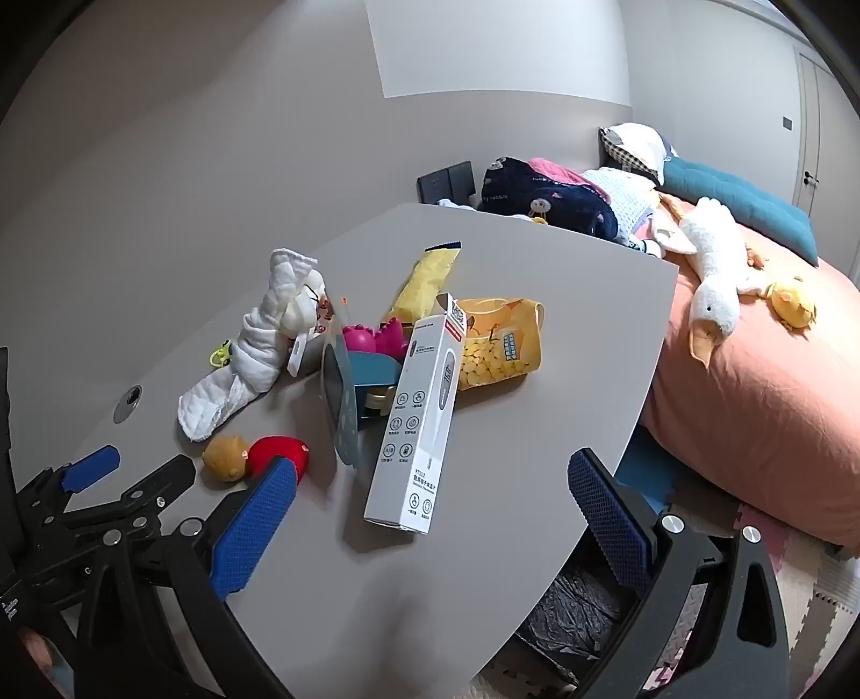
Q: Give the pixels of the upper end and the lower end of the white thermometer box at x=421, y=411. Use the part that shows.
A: x=446, y=293 and x=395, y=528
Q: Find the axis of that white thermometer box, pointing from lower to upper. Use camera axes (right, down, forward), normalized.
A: (0.18, -0.80, 0.57)
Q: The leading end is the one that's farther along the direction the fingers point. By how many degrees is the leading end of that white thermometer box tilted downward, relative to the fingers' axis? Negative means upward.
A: -42
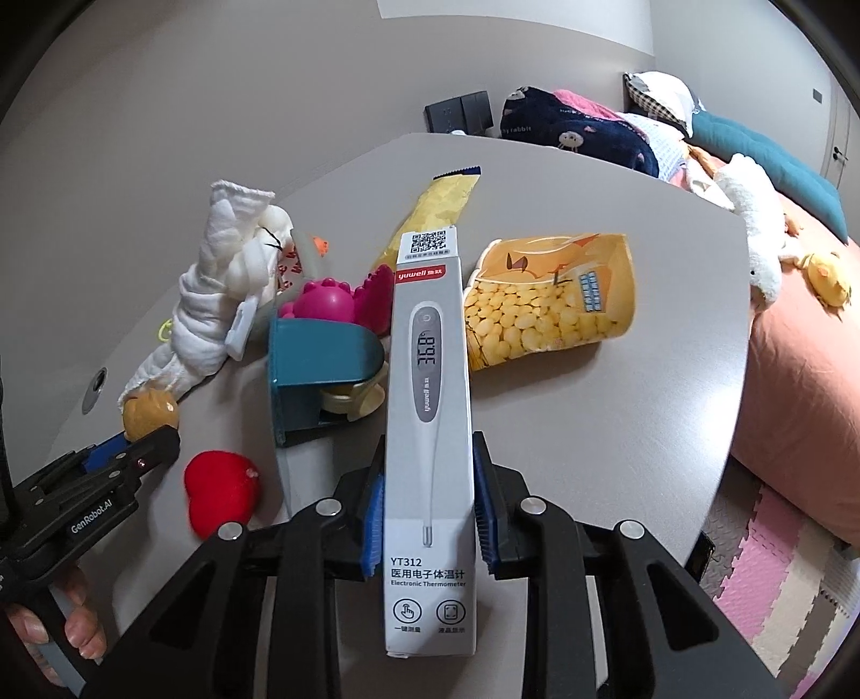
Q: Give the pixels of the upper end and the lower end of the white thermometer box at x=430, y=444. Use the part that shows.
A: x=427, y=226 and x=433, y=657
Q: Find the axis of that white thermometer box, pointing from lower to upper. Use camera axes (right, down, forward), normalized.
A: (-0.01, -0.86, 0.51)
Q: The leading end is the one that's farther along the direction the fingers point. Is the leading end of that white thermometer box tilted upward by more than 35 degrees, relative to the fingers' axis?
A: yes
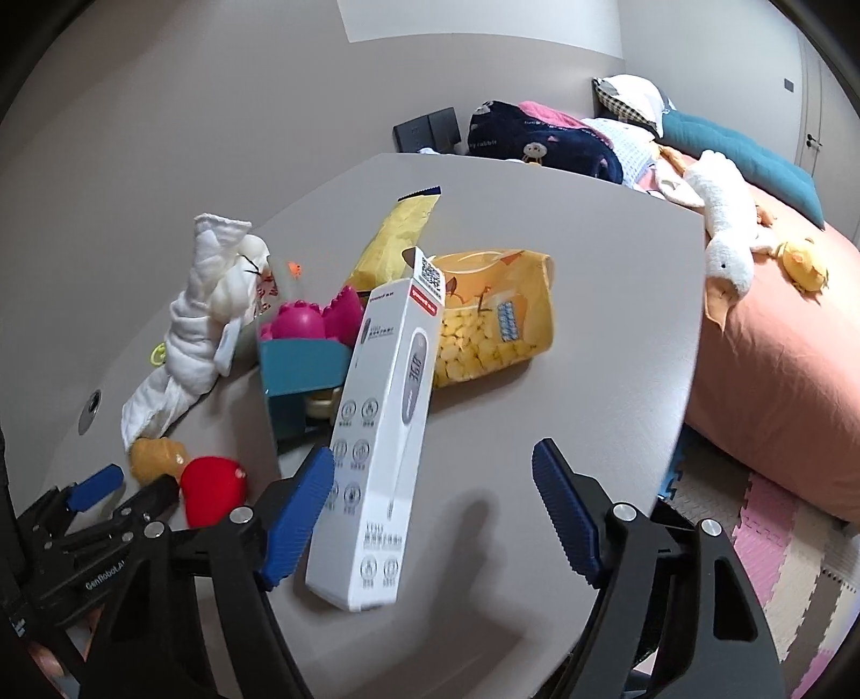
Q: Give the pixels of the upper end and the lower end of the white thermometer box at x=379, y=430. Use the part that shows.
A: x=418, y=248 and x=350, y=611
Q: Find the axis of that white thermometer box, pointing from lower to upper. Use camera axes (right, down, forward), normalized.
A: (0.14, -0.87, 0.47)
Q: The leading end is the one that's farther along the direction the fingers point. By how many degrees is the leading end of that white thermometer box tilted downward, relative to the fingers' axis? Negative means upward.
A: -49
